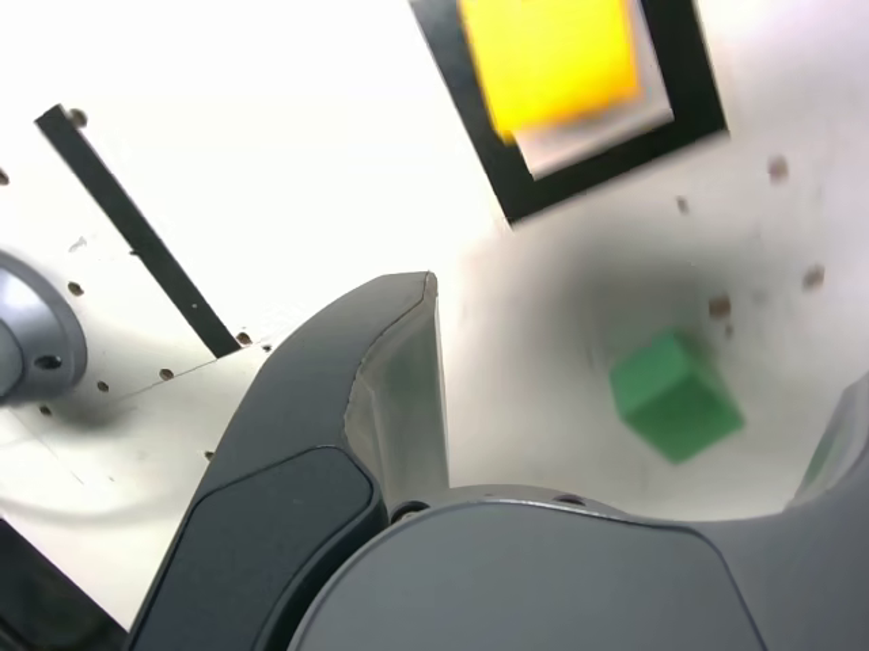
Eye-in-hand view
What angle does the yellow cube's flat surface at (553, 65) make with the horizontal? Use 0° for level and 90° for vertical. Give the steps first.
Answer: Normal (right, down, forward): [-0.14, 0.47, -0.87]
Up: [-0.15, 0.47, -0.87]
Result: 0°
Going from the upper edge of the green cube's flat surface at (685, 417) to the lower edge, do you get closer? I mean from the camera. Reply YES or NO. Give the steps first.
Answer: Normal (right, down, forward): [-0.13, 0.45, -0.88]
Result: NO
